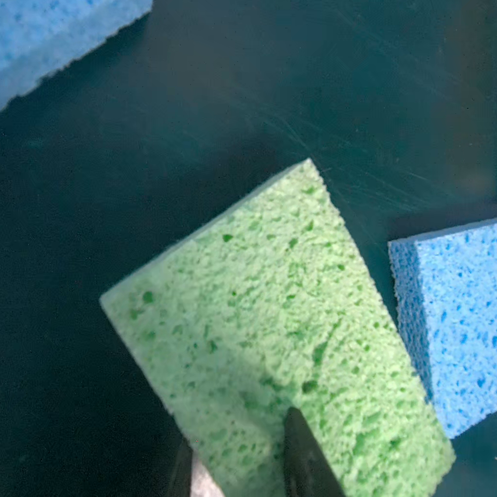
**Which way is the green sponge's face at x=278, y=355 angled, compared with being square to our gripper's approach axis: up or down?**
Up.

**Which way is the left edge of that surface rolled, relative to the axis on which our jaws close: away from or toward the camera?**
Toward the camera.

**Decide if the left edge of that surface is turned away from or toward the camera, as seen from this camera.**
Toward the camera.

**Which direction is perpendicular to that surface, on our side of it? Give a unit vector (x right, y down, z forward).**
x=0.39, y=0.00, z=-0.92

